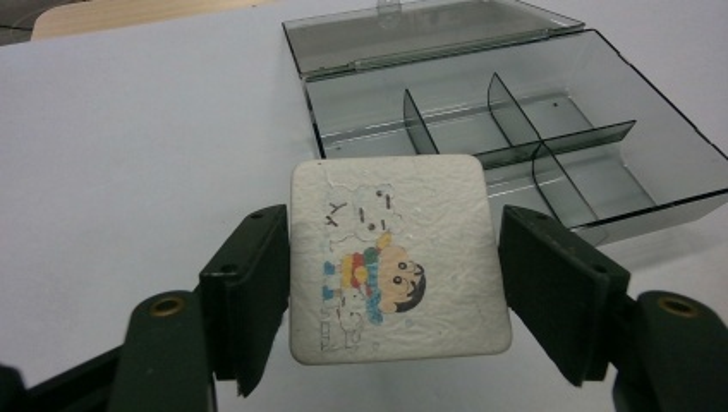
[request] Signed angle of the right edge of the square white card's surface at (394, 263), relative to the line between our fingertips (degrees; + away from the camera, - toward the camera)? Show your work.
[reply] Normal (right, down, forward): x=0.01, y=-0.29, z=-0.96
Line between the fingertips: x=1.00, y=0.01, z=0.00
Result: 0
